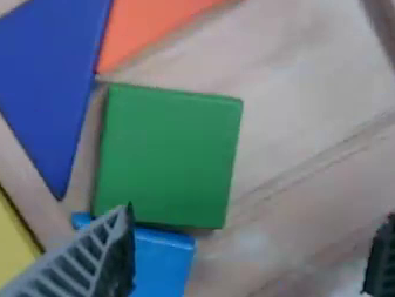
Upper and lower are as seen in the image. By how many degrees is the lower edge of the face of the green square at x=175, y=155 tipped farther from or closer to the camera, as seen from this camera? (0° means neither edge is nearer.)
farther from the camera by 13 degrees
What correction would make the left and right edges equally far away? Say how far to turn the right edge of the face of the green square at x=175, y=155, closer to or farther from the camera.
turn it closer to the camera by 2 degrees
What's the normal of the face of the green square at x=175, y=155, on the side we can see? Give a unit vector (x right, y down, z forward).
x=0.07, y=0.20, z=-0.98
